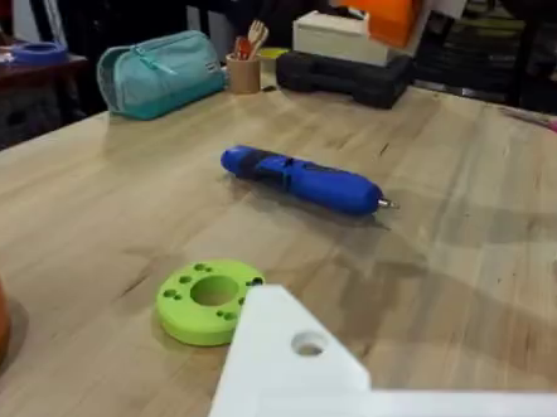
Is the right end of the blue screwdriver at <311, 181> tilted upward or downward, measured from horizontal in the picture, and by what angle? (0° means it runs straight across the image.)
18° down
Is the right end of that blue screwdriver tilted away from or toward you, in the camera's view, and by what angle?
26° toward
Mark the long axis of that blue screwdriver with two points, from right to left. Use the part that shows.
<395, 208> and <222, 153>
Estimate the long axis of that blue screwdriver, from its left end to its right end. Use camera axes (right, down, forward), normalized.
x=0.84, y=0.29, z=-0.46
